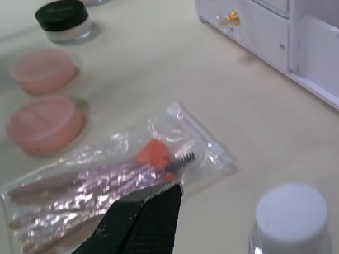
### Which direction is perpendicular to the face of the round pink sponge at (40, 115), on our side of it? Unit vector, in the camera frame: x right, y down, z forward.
x=-0.24, y=-0.71, z=-0.66

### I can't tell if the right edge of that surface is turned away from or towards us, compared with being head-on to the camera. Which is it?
Towards.

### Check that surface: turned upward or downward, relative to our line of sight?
Up.

